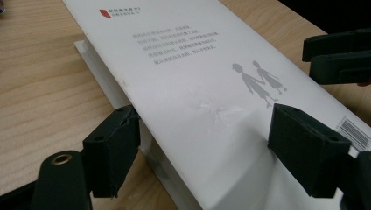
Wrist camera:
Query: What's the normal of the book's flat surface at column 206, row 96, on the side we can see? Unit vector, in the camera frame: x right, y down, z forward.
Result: [0.28, -0.54, -0.80]
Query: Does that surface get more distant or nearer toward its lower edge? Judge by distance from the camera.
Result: Nearer
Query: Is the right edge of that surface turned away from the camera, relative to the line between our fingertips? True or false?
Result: True
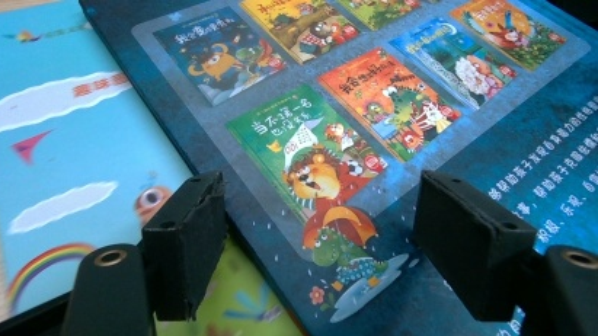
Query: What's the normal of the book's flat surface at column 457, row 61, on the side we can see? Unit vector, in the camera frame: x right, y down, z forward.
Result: [0.12, -0.48, -0.87]
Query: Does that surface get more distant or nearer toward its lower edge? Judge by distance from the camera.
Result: Nearer
